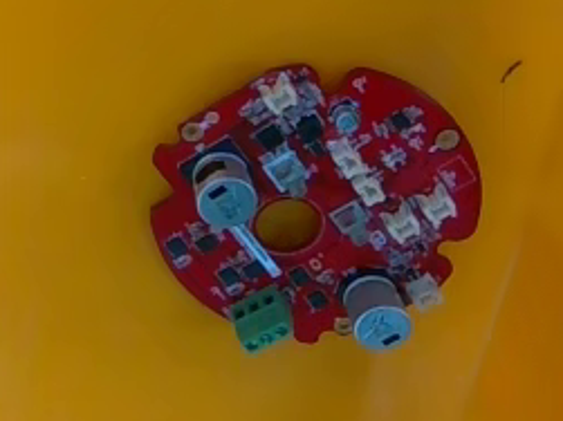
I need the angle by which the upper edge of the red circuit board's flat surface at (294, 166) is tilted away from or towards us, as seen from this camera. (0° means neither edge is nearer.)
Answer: towards by 32°
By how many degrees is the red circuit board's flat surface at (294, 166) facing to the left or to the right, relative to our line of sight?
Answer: right by 11°
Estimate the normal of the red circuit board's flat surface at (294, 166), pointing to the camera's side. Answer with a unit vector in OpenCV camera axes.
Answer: (0.15, 0.57, -0.81)
